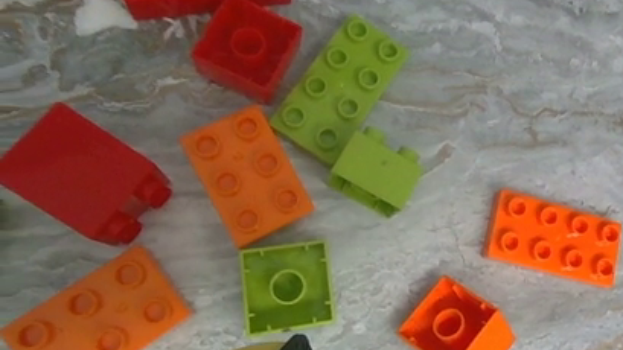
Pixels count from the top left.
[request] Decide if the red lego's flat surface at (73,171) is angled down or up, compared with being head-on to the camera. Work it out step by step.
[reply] Normal (right, down, forward): x=0.02, y=-0.18, z=-0.98
Result: Up.
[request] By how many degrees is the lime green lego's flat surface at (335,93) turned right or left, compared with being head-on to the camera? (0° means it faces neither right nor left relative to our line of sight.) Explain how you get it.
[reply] Normal (right, down, forward): x=0.08, y=-0.17, z=-0.98
Result: Right by 7°.
